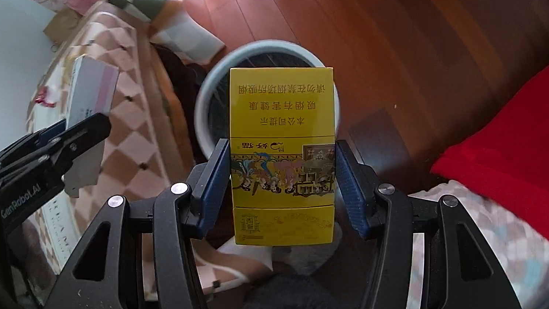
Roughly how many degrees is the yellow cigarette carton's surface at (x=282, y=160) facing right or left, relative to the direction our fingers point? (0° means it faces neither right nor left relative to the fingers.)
1 degree right.
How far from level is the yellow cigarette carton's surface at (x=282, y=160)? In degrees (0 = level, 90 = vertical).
17 degrees.
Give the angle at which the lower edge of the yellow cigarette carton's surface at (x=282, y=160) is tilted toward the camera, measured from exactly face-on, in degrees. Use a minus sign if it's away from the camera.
-10
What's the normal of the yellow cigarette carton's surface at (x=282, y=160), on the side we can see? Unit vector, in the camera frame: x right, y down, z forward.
x=-0.02, y=0.15, z=-0.99
